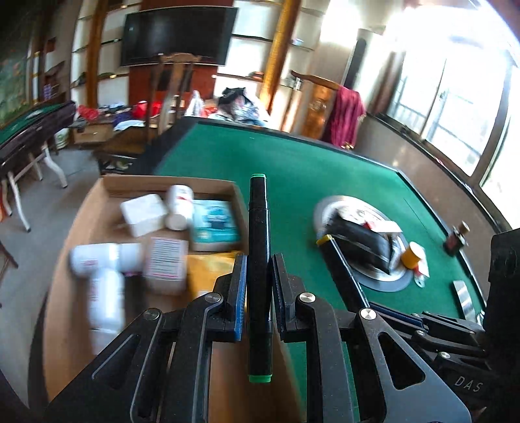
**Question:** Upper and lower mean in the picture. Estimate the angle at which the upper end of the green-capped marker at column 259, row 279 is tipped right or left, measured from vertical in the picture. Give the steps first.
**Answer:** Ends: upper column 258, row 174; lower column 261, row 383
Result: 1 deg left

